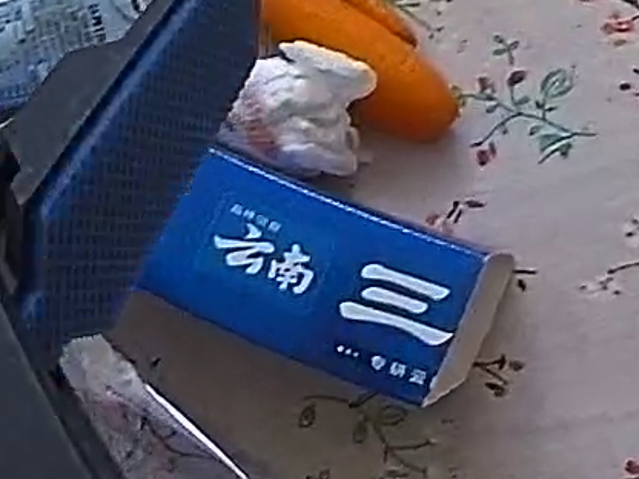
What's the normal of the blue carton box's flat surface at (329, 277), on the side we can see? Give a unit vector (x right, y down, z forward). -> [-0.15, -0.16, -0.98]
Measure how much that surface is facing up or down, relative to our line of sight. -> Up by 7°.
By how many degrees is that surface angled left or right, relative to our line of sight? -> Left by 9°.
